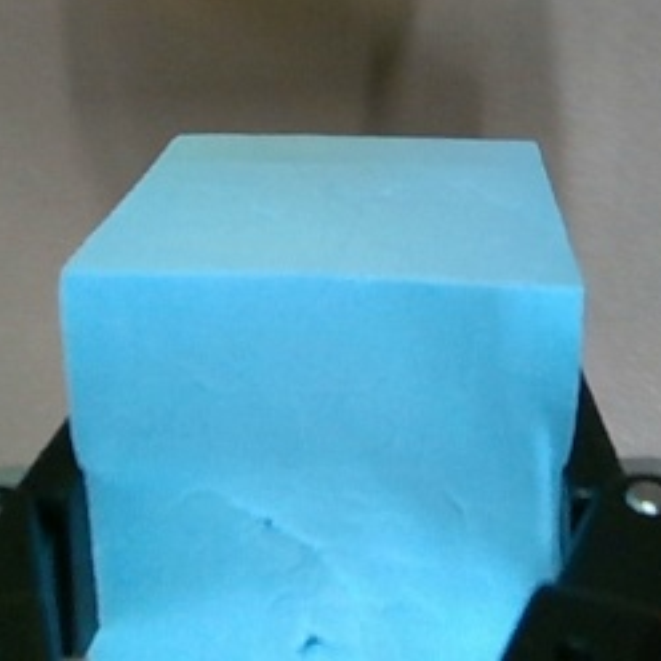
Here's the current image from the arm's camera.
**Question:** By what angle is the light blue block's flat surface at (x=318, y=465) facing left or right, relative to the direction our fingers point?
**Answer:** left by 1 deg

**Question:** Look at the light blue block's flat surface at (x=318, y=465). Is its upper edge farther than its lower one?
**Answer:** no

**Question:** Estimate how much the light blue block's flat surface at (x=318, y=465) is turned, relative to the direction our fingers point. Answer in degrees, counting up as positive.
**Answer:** 1

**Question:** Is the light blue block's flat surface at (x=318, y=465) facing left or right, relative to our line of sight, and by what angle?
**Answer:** left by 6 deg

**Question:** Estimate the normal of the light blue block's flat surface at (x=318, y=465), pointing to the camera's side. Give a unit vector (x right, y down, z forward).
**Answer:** [-0.08, 0.38, -0.92]

